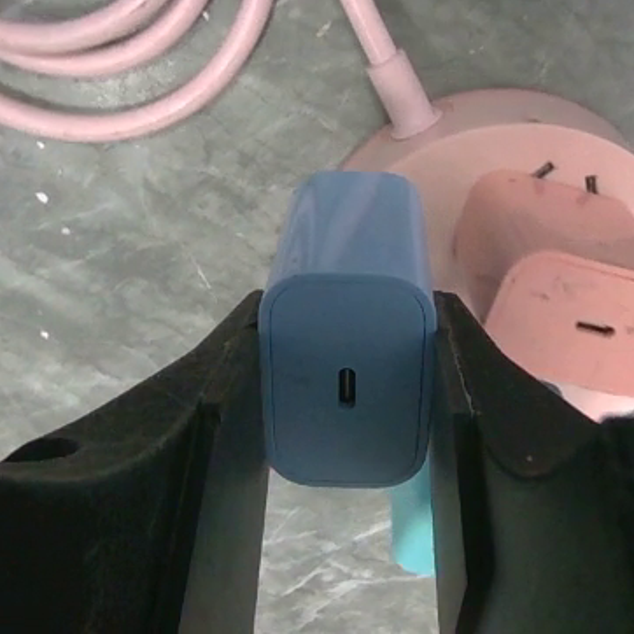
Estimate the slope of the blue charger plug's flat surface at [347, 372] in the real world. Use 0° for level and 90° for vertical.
5°
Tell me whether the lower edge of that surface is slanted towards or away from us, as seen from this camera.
away
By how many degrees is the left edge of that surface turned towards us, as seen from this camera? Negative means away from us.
-3
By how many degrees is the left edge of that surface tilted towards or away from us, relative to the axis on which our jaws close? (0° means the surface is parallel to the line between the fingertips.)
0°
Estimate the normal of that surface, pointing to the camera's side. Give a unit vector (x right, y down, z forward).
[-0.08, 0.48, -0.87]
